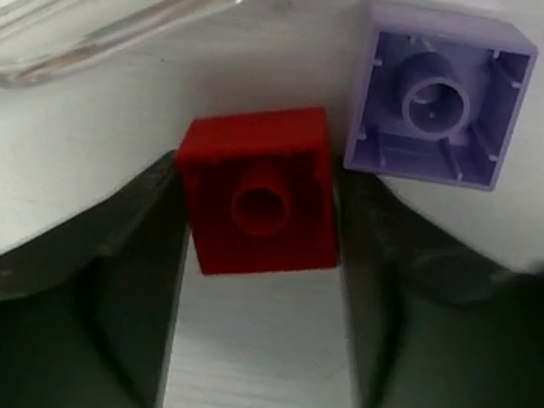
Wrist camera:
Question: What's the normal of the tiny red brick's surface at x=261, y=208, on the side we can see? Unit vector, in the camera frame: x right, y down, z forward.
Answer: (-0.11, 0.47, -0.87)

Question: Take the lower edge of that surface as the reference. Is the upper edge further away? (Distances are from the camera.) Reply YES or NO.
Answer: NO

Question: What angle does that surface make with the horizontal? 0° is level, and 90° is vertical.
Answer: 4 degrees.

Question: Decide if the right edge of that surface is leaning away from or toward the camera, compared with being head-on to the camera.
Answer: Toward the camera.

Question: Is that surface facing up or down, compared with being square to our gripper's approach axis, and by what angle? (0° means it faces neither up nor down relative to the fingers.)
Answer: 32 degrees up.

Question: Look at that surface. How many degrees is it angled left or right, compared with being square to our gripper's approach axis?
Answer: 6 degrees left.

